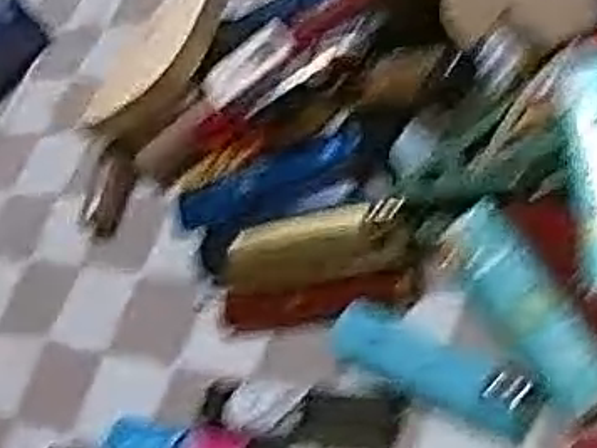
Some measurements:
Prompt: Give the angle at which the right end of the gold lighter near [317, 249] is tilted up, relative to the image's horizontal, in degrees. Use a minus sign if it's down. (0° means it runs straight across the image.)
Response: 11

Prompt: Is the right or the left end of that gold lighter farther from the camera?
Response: The left end

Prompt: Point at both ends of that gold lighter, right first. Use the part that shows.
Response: [415, 229] and [220, 268]

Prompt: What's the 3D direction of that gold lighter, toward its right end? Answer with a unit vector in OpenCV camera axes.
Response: (0.81, -0.18, -0.56)

